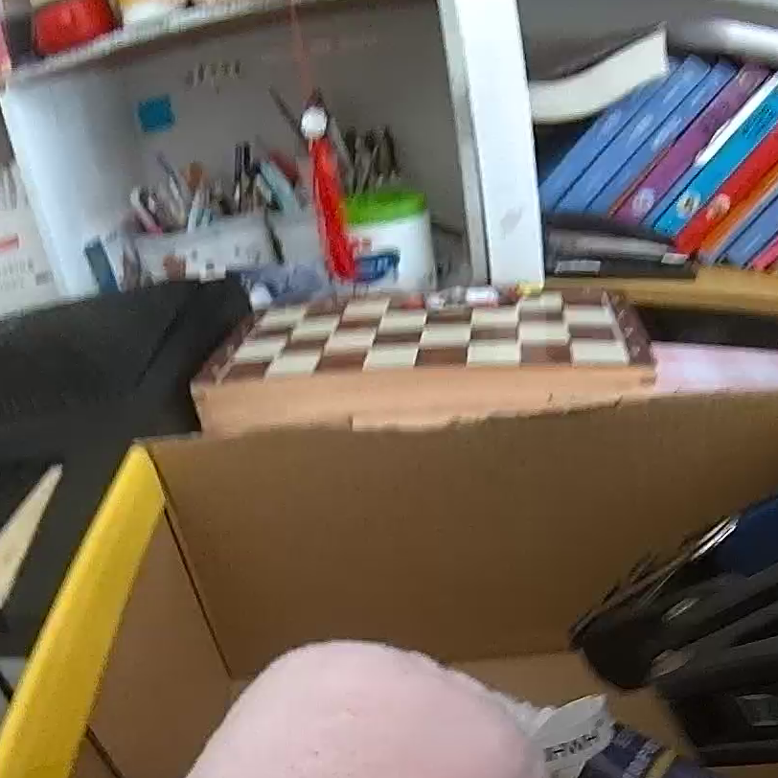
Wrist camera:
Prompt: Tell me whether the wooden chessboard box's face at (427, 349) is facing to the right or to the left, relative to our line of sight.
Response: To the left.

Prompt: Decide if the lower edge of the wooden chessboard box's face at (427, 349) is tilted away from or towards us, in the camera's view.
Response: Towards us.

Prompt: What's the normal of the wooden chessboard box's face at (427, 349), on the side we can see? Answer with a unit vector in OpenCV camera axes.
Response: (-0.13, -0.88, -0.45)

